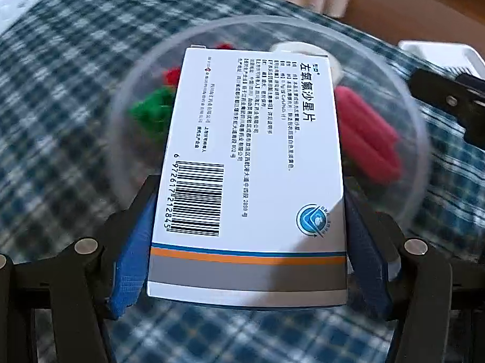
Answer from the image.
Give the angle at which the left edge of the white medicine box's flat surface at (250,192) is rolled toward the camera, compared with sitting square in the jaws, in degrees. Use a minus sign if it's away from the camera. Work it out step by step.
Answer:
Normal (right, down, forward): x=0.00, y=-0.31, z=-0.95
Line between the fingertips: x=1.00, y=0.01, z=-0.01
Result: 0
